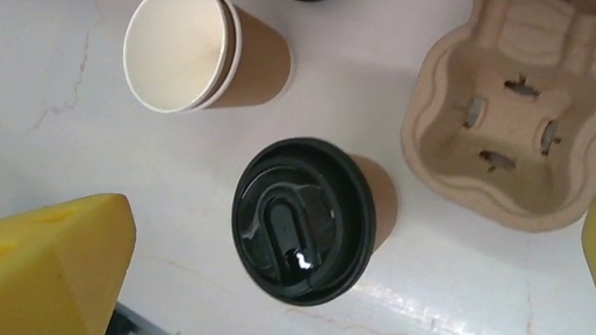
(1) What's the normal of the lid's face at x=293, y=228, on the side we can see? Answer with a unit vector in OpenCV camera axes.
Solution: (-0.49, 0.01, -0.87)
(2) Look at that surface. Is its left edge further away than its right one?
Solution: Yes
